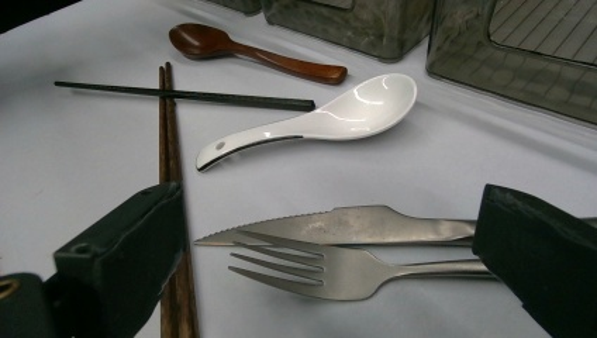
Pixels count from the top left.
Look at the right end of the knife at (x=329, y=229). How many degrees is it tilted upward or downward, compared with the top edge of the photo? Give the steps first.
Ends: right (x=475, y=225); left (x=195, y=232)
Result: Upward by 1°.

